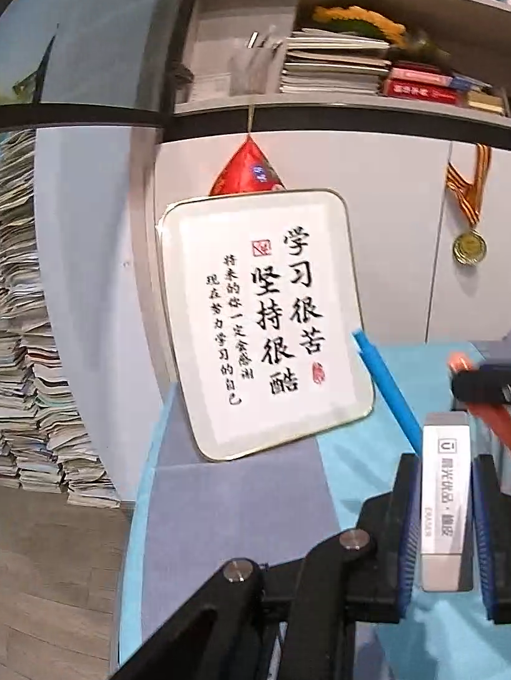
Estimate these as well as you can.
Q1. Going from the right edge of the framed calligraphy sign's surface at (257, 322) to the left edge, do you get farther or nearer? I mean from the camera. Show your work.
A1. Normal (right, down, forward): [0.15, -0.02, -0.99]
Result: Nearer

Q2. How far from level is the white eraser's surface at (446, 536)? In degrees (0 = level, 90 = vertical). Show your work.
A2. Normal (right, down, forward): [-0.44, -0.56, -0.70]
Up: [-0.09, -0.90, -0.42]
Result: 33°

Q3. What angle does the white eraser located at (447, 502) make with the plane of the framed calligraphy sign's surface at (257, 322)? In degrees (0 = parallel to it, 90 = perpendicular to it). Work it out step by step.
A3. Ends: lower (447, 593); upper (448, 412)
Axis, upper to lower (right, down, forward): [-0.28, 0.80, -0.52]
Other normal: [0.15, -0.02, -0.99]
Result: 27°

